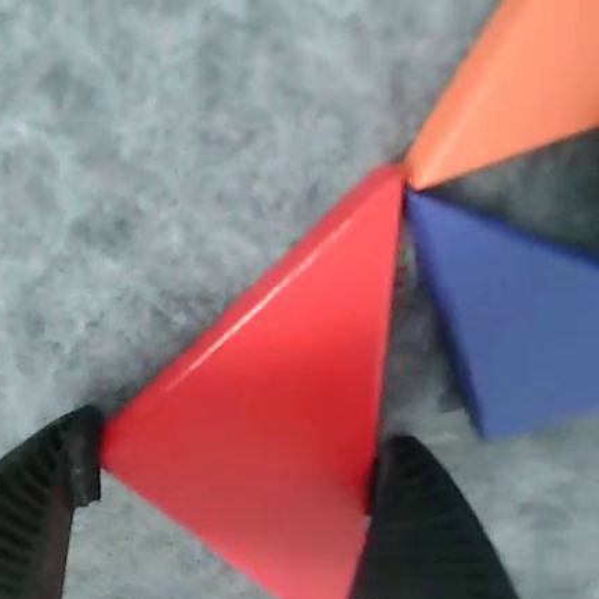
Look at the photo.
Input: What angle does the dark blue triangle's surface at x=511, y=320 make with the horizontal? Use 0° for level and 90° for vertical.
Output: 4 deg
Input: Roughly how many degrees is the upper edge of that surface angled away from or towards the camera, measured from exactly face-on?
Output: towards the camera by 26 deg
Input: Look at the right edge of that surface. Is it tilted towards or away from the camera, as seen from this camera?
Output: away from the camera
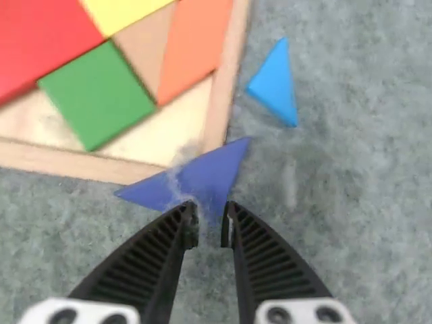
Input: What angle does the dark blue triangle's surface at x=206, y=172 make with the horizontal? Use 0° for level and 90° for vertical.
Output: 3 deg
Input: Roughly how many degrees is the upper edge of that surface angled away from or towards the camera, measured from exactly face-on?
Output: 0 deg
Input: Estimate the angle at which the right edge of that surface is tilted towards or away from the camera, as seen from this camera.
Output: away from the camera by 15 deg
